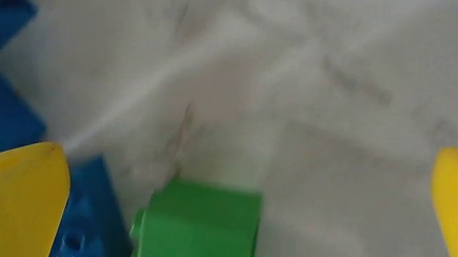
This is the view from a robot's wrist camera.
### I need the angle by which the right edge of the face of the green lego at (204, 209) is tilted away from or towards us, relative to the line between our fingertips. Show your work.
Normal (right, down, forward): (0.10, -0.95, -0.31)
Line between the fingertips: (1.00, 0.01, -0.05)
Result: away by 6 degrees

